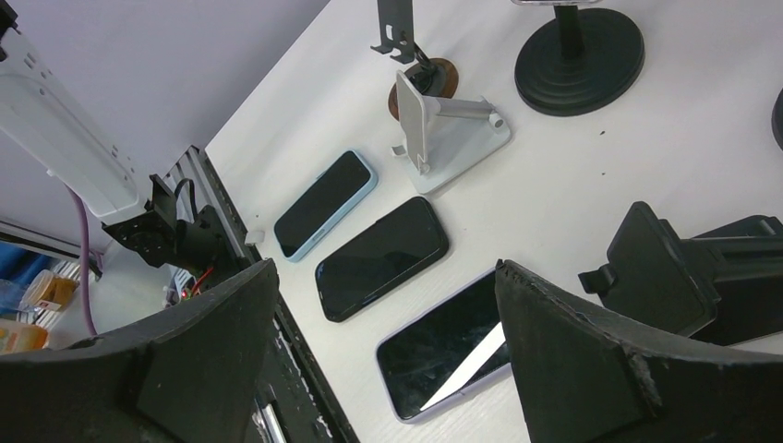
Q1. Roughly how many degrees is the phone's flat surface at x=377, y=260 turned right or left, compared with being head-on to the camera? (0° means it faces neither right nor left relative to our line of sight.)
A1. Left by 35 deg.

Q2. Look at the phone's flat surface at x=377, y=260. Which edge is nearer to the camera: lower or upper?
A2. Lower.

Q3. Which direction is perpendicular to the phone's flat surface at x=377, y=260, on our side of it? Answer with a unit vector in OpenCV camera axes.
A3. [-0.51, -0.40, -0.76]

